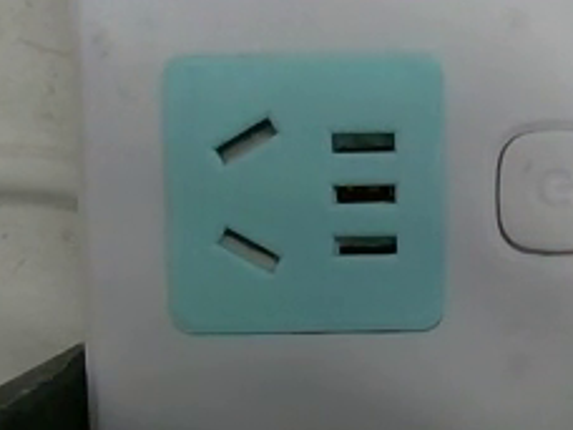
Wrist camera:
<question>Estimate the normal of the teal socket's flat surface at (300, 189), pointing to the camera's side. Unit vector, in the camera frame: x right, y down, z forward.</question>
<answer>x=-0.13, y=0.07, z=-0.99</answer>
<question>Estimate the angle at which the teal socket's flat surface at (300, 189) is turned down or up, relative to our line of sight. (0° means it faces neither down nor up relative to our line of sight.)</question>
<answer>down by 3 degrees</answer>
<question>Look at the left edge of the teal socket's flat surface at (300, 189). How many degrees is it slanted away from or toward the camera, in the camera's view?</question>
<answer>away from the camera by 7 degrees</answer>
